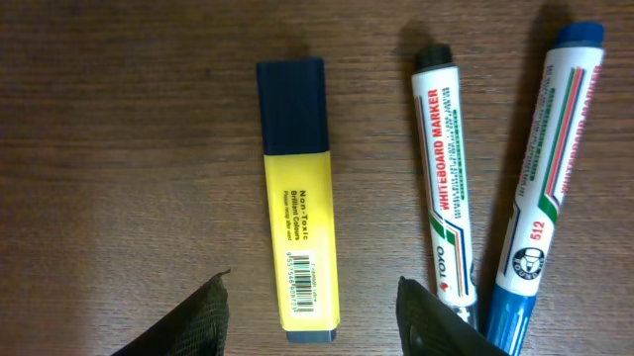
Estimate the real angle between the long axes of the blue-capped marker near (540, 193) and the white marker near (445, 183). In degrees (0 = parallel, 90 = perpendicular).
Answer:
16 deg
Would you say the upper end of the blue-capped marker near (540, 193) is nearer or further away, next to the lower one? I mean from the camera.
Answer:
Nearer
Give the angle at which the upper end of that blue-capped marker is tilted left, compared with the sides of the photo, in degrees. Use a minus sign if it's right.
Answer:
-15
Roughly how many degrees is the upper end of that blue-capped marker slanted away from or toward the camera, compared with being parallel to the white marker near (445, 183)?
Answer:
Away from the camera by 9 deg
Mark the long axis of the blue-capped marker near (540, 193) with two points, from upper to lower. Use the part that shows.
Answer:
(588, 22) and (497, 349)
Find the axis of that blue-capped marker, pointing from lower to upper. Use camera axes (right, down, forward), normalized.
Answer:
[0.12, -0.97, -0.21]
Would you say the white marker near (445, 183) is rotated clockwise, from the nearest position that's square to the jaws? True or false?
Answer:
False
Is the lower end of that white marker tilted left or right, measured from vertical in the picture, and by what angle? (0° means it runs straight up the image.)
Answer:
Right by 5 deg
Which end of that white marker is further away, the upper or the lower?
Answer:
The lower end
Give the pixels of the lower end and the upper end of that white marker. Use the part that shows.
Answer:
(458, 326) and (432, 45)
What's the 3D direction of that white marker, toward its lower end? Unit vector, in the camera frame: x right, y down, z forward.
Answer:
[0.17, 0.97, 0.19]
